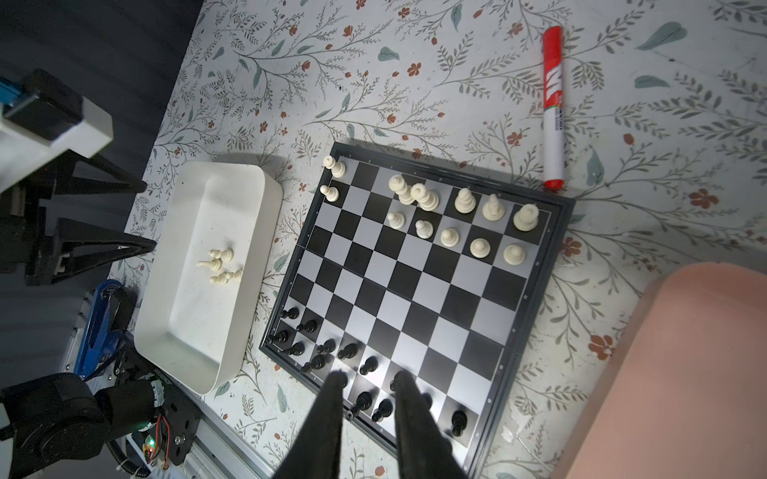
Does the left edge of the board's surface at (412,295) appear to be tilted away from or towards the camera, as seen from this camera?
away
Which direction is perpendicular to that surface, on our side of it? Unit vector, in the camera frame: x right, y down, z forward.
(-0.37, -0.16, -0.92)
